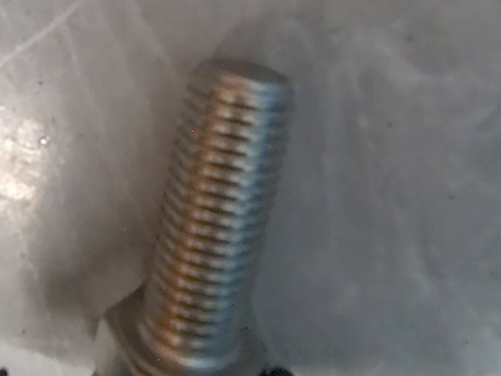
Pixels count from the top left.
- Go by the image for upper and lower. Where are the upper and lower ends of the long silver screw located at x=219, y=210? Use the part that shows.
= x=255, y=65 and x=180, y=368
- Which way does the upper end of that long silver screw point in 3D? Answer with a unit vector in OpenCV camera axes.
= x=0.26, y=-0.91, z=-0.31
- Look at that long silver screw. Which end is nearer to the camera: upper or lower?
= The upper end
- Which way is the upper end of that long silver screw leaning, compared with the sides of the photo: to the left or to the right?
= To the right
